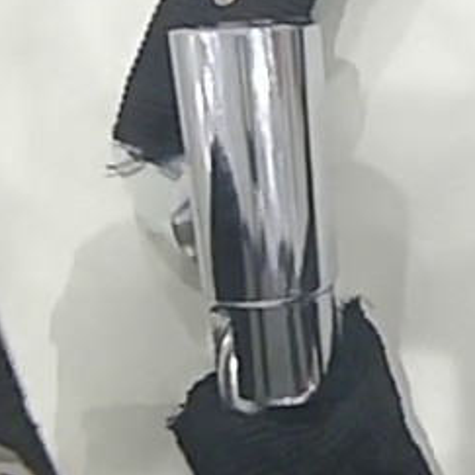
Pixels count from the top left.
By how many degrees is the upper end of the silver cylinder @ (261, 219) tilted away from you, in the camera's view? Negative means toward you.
-12
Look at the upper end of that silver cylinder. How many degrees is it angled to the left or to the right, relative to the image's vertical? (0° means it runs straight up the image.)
4° left
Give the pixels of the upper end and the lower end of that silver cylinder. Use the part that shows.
(248, 23) and (273, 409)
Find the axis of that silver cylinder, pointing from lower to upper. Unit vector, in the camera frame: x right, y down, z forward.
(-0.07, -0.97, -0.21)
